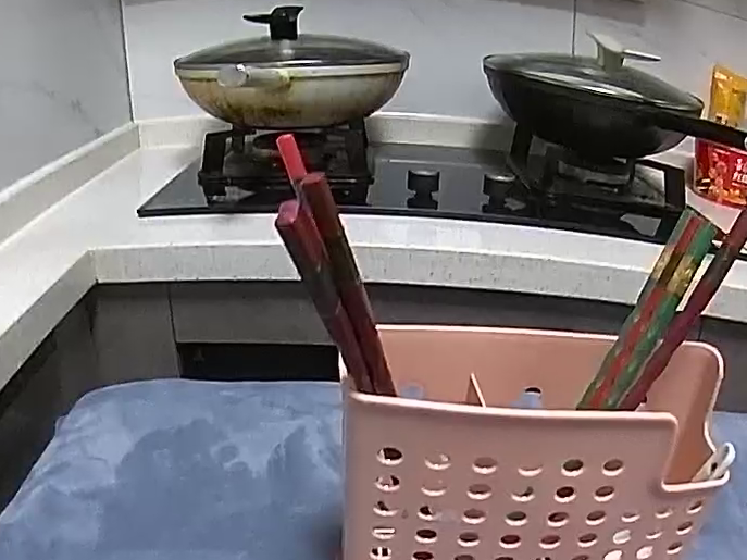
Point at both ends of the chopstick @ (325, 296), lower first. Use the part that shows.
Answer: (367, 392) and (282, 201)
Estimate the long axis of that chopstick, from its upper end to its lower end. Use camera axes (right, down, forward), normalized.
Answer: x=0.27, y=0.76, z=0.59
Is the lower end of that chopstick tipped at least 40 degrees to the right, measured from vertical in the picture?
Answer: no
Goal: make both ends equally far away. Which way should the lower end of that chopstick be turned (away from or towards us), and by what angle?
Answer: turn it towards us by 37 degrees
